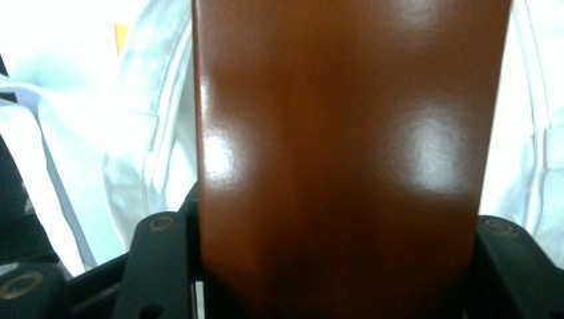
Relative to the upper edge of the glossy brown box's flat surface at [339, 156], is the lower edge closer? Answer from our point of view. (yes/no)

no

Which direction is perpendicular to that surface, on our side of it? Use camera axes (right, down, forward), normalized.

[-0.06, 0.20, -0.98]

